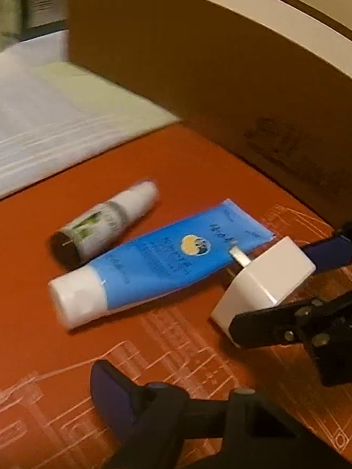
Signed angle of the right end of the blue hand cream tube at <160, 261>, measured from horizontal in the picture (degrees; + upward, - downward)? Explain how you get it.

Ends: right <262, 211>; left <55, 309>
Result: 25

